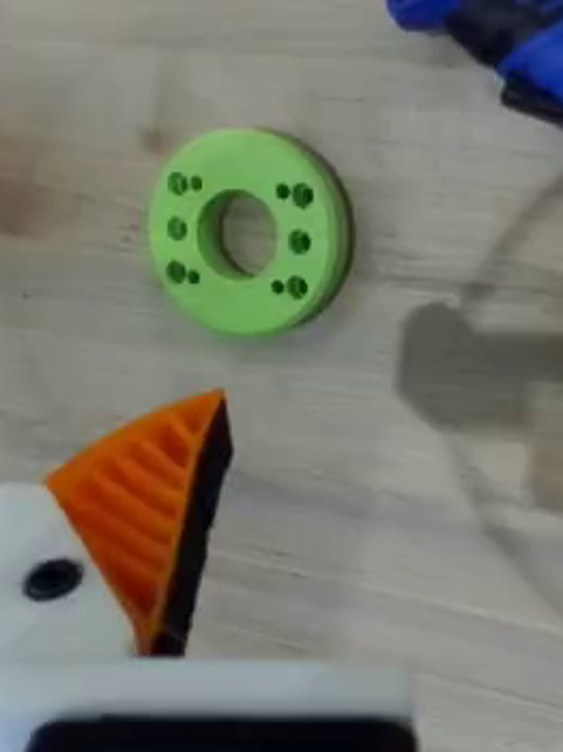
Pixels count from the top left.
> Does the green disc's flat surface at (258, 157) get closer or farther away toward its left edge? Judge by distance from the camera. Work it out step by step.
Normal (right, down, forward): [-0.41, 0.19, -0.89]
Result: farther away
